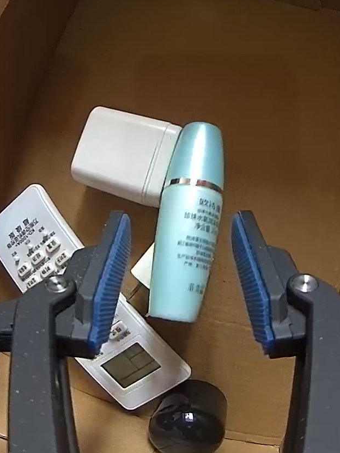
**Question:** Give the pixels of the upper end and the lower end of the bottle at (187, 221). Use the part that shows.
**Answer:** (202, 122) and (171, 320)

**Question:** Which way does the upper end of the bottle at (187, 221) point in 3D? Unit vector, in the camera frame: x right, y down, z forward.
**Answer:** [0.16, -0.98, 0.14]

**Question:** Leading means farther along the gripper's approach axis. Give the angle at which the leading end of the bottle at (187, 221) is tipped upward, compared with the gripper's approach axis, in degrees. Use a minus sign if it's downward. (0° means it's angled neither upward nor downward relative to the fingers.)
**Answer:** 51

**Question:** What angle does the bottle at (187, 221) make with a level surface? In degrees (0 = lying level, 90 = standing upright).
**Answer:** 8°.

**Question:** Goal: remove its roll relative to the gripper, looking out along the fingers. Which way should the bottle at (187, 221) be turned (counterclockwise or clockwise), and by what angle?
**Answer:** Turn it 11° CCW.

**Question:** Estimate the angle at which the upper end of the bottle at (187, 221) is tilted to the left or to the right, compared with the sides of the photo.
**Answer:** 9° right.

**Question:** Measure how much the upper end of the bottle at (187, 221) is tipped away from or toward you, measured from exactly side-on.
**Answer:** 10° away.

